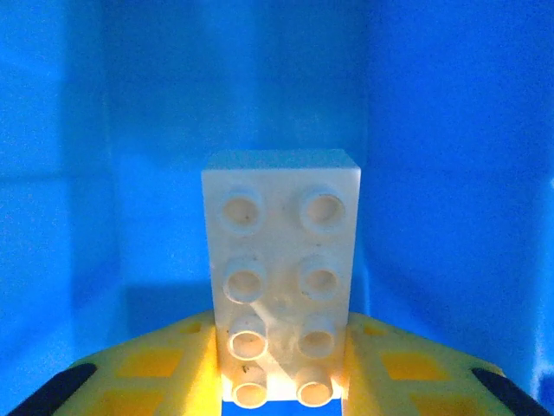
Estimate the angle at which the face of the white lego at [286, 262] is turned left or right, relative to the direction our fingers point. 2 deg right
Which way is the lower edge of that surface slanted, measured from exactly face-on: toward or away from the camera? away from the camera
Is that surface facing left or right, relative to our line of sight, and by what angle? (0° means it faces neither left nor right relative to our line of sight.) 3 deg right
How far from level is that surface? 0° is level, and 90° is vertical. 9 deg
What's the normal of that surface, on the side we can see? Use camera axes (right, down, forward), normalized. [0.02, 0.31, -0.95]
